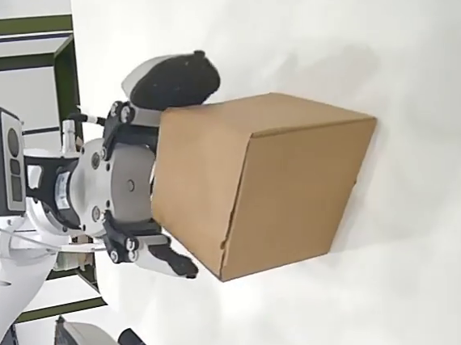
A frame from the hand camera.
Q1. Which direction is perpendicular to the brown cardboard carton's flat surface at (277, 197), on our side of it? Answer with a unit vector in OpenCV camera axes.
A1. [0.60, 0.26, -0.76]

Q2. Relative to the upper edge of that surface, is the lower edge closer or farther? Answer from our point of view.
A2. Farther.

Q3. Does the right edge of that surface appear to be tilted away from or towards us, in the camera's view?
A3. Away.

